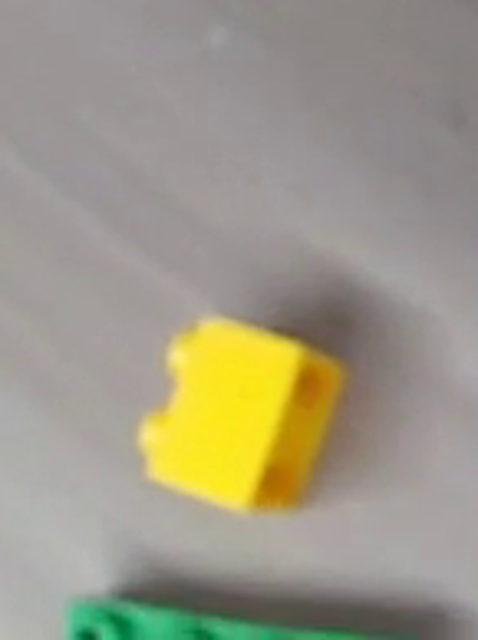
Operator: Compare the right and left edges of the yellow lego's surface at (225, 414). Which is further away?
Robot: Left
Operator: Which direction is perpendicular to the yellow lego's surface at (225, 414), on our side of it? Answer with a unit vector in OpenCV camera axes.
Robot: [-0.32, -0.15, -0.93]
